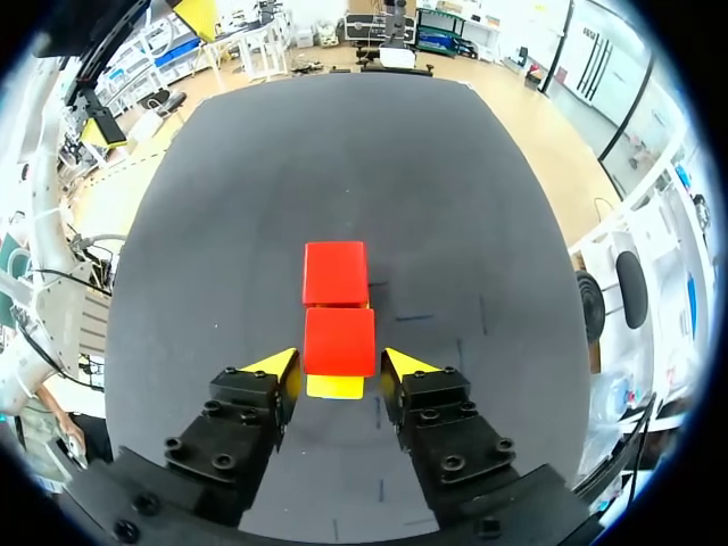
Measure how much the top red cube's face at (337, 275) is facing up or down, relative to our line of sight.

20° up

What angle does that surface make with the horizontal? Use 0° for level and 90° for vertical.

0°

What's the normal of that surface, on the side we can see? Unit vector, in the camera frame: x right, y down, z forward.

(0.03, -0.35, -0.94)

